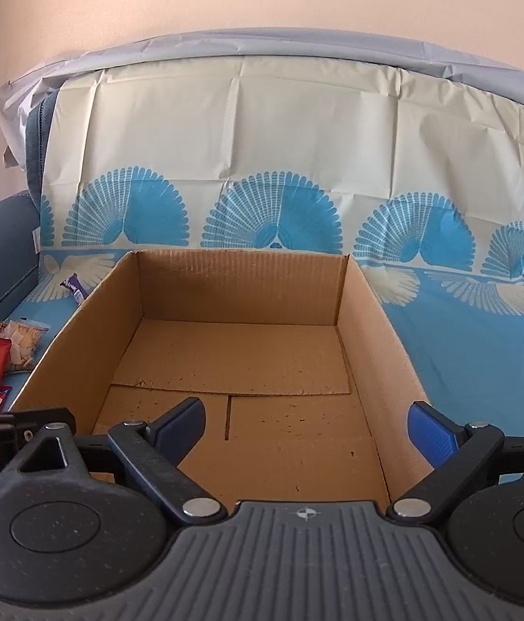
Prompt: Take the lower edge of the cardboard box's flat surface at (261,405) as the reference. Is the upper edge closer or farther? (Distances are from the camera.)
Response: farther

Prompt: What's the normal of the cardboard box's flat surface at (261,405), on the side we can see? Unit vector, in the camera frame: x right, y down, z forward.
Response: x=0.00, y=-0.85, z=-0.53

